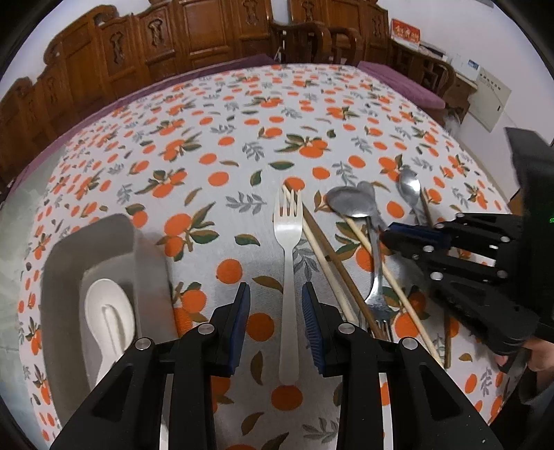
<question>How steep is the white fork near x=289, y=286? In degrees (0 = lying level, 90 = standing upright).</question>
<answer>1 degree</answer>
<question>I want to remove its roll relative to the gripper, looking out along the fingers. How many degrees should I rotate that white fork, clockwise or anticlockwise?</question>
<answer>turn it 1 degree anticlockwise</answer>
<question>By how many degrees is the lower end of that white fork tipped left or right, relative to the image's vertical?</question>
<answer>0 degrees</answer>
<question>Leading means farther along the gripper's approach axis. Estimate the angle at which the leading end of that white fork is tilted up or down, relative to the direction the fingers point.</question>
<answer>47 degrees up</answer>
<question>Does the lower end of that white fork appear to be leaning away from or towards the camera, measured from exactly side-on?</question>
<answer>towards the camera</answer>
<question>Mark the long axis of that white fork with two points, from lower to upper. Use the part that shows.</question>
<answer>x=288, y=385 and x=288, y=187</answer>
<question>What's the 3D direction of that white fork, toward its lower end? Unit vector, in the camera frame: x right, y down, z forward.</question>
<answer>(-0.02, 0.86, -0.51)</answer>
